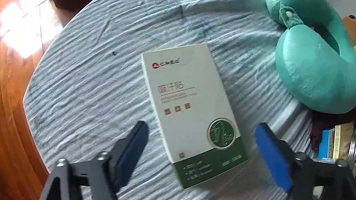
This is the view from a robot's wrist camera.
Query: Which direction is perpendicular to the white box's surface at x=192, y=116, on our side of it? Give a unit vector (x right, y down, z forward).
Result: (0.20, -0.21, -0.96)
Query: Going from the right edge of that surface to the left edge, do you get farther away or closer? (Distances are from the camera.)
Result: closer
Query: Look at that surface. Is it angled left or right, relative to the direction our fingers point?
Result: right
